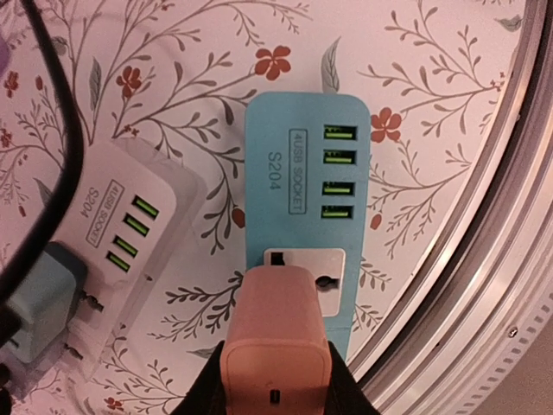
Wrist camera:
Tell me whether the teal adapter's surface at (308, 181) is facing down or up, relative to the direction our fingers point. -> up
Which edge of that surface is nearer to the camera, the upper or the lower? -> upper
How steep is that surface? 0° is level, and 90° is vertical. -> 1 deg
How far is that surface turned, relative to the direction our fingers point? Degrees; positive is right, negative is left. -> 0
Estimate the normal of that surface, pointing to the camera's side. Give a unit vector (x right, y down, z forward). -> [0.00, 0.25, -0.97]
